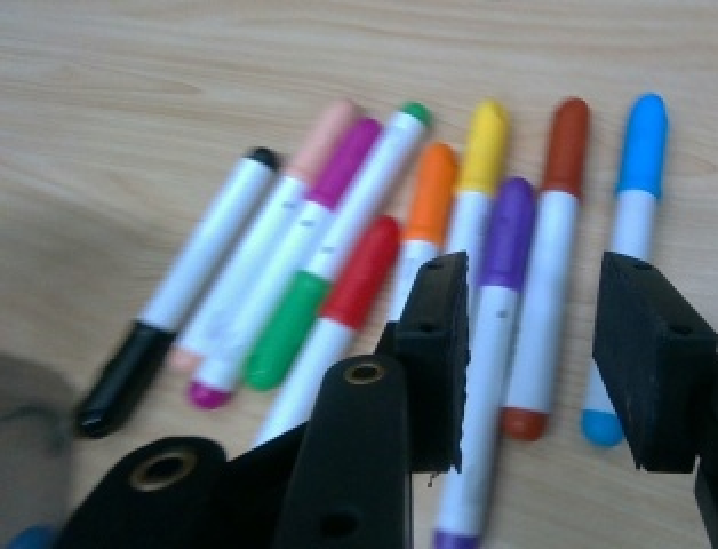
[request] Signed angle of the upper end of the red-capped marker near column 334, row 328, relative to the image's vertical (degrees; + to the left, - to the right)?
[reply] -29
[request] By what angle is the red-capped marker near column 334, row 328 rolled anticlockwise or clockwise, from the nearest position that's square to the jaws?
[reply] 29 deg clockwise.
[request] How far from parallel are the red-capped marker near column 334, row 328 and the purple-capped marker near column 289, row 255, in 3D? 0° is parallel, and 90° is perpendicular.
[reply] 2 deg.
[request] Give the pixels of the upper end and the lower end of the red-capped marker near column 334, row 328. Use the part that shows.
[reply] column 394, row 219 and column 268, row 450
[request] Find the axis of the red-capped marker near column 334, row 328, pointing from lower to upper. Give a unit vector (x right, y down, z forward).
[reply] (0.47, -0.87, 0.16)
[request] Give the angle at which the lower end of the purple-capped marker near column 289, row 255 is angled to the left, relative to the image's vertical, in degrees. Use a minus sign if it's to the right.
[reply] 32
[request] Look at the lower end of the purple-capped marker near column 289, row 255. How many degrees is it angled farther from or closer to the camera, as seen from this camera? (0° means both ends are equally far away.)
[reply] 6 deg closer.
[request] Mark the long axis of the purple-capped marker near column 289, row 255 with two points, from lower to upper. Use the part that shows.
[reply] column 196, row 405 and column 374, row 119
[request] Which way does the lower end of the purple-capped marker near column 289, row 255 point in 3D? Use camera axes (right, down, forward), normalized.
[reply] (-0.48, 0.87, -0.13)
